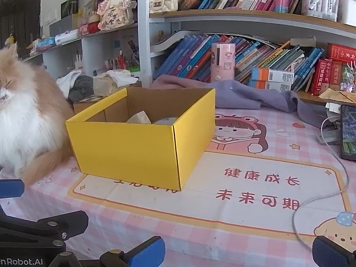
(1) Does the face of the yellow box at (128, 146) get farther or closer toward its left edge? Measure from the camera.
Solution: Farther
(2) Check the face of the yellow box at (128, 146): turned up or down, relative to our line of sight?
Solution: Down
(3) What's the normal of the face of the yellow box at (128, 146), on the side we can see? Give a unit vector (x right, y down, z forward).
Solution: (-0.38, 0.44, -0.81)
